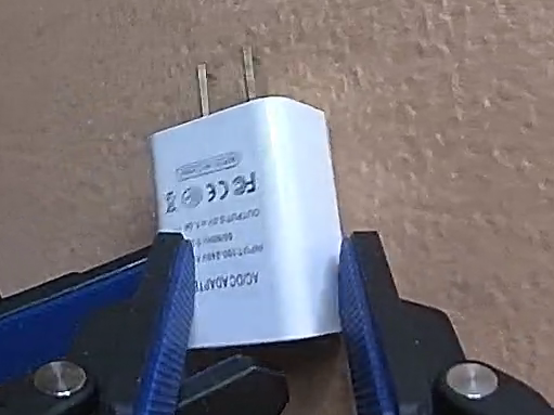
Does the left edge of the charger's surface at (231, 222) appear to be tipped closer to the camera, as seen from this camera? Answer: No.
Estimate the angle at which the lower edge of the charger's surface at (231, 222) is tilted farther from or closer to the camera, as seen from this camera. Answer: 1 deg farther from the camera.
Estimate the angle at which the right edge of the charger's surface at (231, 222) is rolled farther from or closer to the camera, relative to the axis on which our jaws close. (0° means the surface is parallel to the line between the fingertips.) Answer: 34 deg closer to the camera.
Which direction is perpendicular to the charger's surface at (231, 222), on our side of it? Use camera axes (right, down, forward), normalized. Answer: [-0.54, 0.00, -0.84]
